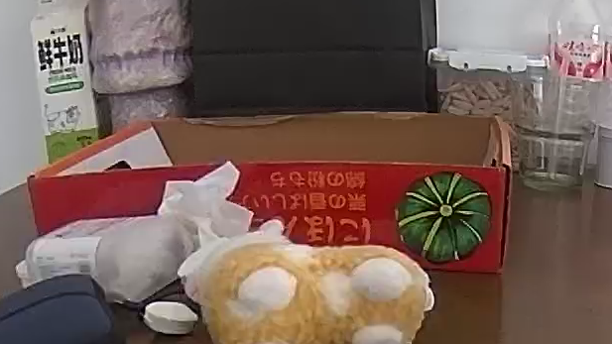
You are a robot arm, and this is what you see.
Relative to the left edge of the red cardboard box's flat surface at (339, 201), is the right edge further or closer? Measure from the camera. closer
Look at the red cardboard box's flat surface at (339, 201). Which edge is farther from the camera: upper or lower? lower
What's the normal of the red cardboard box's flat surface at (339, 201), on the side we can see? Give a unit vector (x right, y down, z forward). [-0.19, 0.25, -0.95]
